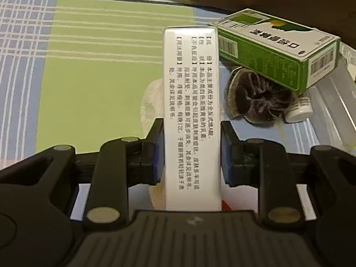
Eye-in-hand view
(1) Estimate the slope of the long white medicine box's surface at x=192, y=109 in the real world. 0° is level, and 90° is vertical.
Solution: 24 degrees.
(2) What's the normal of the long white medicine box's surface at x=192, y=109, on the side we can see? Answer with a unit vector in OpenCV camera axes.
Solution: x=-0.03, y=0.09, z=-1.00
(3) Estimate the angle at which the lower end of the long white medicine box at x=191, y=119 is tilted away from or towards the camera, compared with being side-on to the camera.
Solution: Away by 3 degrees.
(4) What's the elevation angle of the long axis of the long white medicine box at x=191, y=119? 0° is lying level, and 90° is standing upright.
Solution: 20 degrees.
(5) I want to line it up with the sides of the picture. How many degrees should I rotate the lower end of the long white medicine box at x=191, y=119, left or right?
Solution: Turn it left by 1 degree.
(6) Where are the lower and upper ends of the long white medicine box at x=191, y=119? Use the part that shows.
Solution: x=192, y=211 and x=190, y=27
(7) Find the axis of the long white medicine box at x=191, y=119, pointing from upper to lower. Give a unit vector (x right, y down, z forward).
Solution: x=0.01, y=1.00, z=0.09
